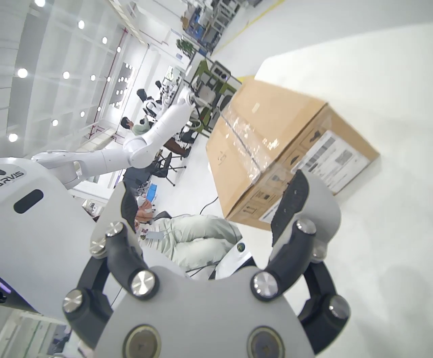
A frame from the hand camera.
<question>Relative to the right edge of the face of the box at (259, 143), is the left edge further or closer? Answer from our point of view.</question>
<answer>Further</answer>
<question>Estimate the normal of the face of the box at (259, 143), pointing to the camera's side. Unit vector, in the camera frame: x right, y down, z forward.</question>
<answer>(-0.84, -0.34, -0.43)</answer>
